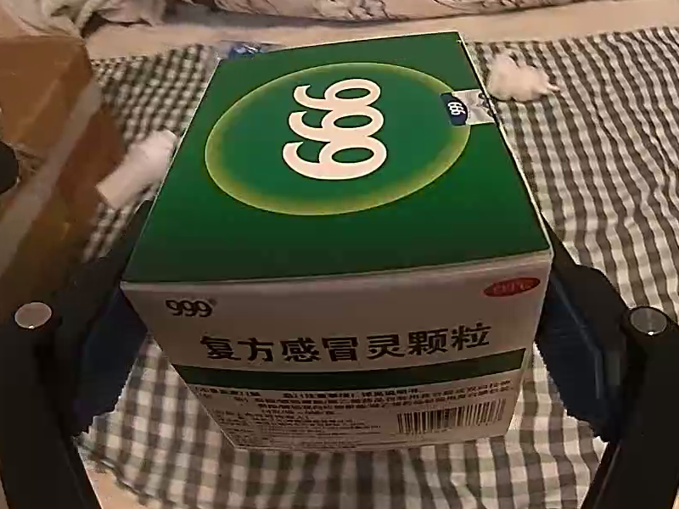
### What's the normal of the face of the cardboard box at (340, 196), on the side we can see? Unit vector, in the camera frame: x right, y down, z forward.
[-0.11, -0.67, -0.74]

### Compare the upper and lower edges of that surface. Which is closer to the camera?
Lower

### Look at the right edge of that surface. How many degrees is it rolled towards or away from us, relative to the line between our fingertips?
6 deg towards

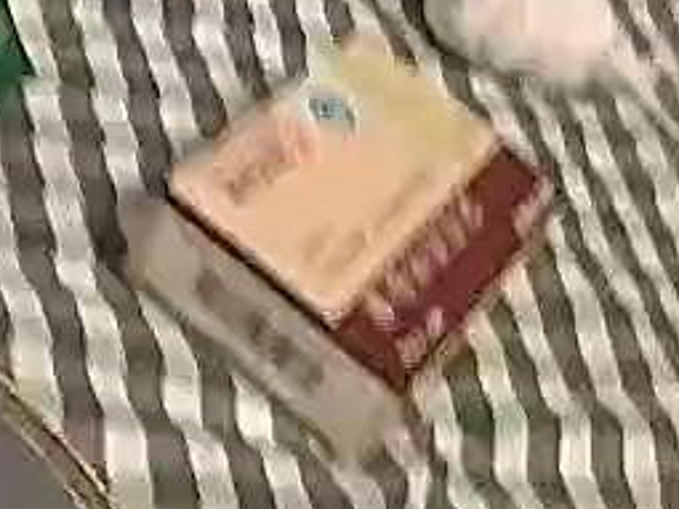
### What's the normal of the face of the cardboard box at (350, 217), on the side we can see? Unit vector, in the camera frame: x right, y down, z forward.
[0.42, -0.67, -0.61]

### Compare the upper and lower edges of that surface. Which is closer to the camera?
Lower

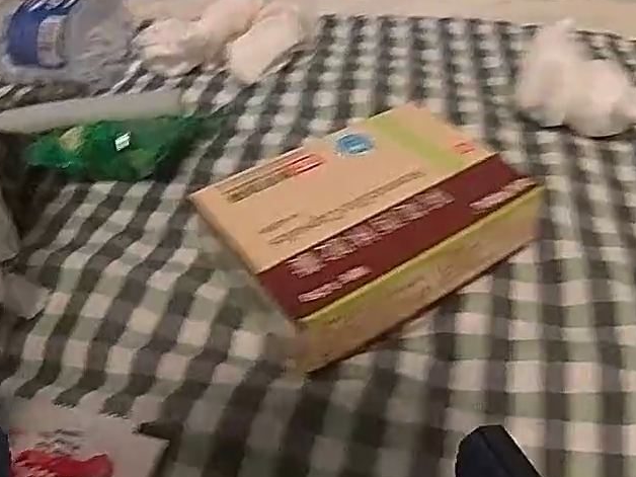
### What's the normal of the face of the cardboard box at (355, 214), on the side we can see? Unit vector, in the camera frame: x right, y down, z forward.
[-0.04, -0.73, -0.68]

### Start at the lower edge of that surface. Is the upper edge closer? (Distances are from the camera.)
No

